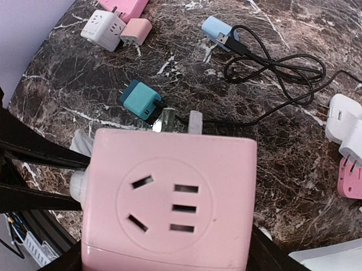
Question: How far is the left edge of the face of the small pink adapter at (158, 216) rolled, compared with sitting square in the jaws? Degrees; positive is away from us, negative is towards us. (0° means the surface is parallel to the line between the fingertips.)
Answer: 7

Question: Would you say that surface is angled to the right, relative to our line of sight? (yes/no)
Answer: no

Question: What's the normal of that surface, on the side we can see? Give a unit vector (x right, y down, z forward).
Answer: (-0.11, -0.25, -0.96)

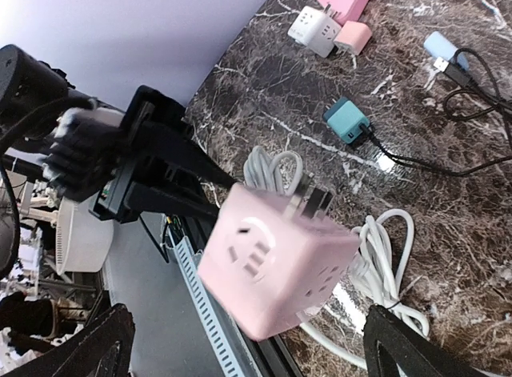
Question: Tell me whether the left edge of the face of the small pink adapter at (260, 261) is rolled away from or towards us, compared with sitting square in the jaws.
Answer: away

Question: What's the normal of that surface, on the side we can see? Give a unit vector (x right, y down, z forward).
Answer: (-0.66, -0.16, -0.74)

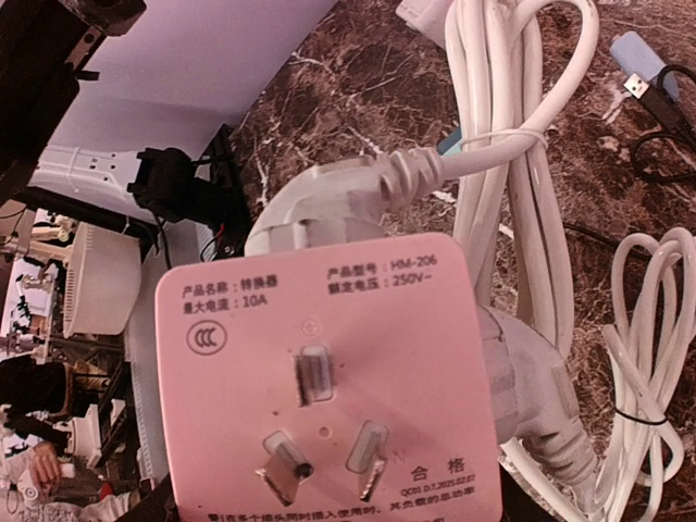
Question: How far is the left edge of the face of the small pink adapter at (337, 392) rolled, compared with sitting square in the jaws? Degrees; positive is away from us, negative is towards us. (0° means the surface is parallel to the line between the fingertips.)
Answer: -1

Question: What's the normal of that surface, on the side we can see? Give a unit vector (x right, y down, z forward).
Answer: (0.03, -0.25, -0.97)

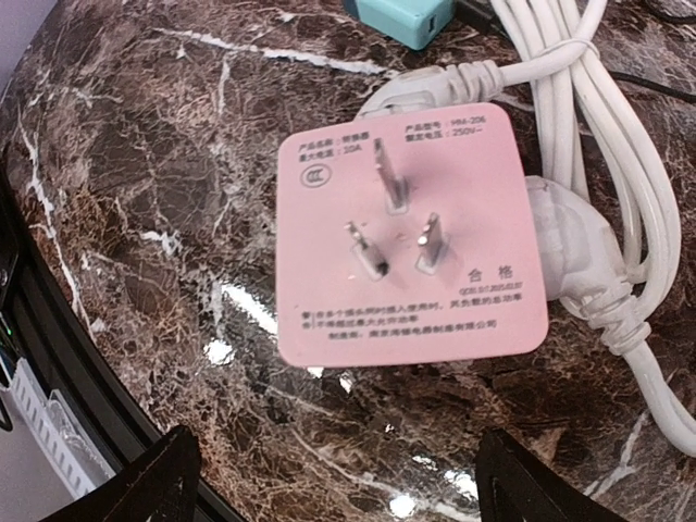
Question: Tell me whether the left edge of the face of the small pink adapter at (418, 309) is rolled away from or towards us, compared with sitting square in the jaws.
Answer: away

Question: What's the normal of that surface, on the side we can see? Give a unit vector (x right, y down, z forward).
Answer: (-0.27, -0.22, -0.94)

